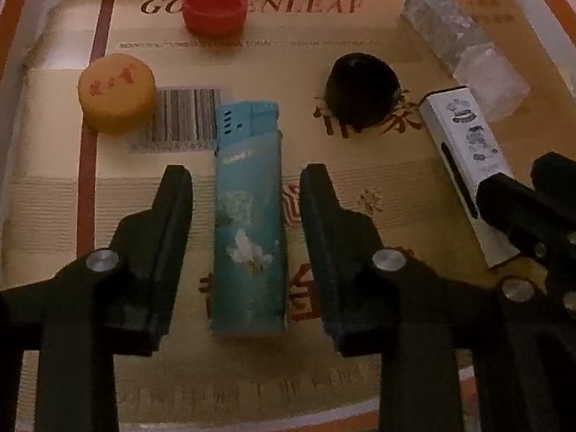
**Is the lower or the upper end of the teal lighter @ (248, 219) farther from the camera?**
the upper end

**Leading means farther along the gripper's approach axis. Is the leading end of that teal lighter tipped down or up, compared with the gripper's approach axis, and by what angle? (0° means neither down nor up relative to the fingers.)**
up by 37 degrees

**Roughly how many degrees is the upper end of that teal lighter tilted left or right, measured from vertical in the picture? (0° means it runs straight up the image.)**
0 degrees

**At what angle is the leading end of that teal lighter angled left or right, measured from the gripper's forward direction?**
right by 1 degree

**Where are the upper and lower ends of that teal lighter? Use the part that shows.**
(249, 100) and (247, 337)

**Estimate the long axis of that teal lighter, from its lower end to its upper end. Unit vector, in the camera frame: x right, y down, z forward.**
x=-0.04, y=-0.95, z=0.31

